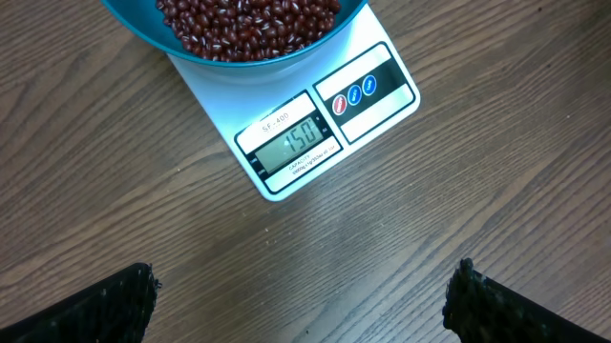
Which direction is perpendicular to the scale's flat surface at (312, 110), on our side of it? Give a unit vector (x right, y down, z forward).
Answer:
[0.12, 0.11, -0.99]
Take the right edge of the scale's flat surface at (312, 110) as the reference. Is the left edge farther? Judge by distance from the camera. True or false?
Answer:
false
